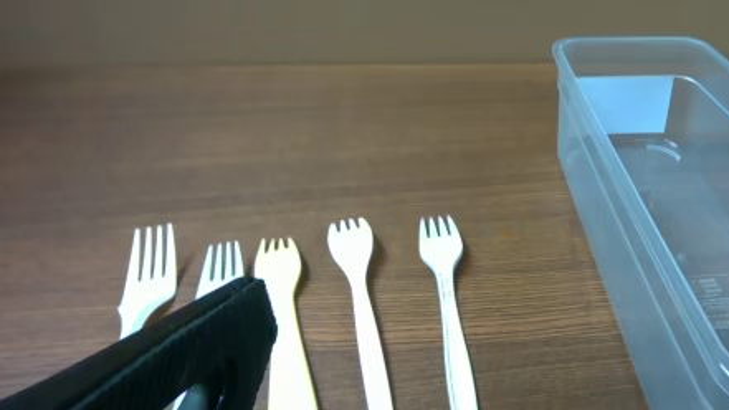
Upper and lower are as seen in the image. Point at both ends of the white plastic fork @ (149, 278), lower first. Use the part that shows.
(128, 338) and (168, 223)

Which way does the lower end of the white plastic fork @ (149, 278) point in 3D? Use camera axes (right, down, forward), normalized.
x=0.11, y=0.55, z=-0.83

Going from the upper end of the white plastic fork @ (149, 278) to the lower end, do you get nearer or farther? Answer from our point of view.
Nearer

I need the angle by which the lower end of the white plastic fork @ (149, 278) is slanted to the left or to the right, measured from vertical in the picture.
19 degrees left

